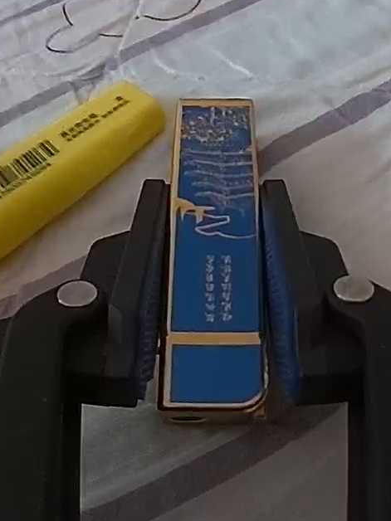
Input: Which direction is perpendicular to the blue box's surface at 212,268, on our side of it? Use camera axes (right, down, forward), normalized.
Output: (0.01, -0.55, -0.83)
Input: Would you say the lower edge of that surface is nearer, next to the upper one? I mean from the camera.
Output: yes
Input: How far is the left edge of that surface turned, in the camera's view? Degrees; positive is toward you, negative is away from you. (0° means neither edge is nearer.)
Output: 2
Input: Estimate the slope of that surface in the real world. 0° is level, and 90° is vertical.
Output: 9 degrees
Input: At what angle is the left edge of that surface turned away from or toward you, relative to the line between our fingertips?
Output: 1 degree toward
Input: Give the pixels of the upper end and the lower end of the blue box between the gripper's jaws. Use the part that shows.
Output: 216,99 and 211,414
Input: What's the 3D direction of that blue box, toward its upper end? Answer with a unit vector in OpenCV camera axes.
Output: (0.04, -0.83, 0.55)
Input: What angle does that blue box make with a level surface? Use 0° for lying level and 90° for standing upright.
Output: 6 degrees
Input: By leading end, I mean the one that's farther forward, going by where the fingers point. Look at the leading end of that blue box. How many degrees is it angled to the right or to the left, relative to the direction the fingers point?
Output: 1 degree right
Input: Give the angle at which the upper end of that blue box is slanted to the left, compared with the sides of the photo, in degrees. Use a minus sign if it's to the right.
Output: -1
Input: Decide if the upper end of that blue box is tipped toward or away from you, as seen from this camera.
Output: away
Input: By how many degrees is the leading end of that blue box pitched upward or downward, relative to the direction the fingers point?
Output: 20 degrees up
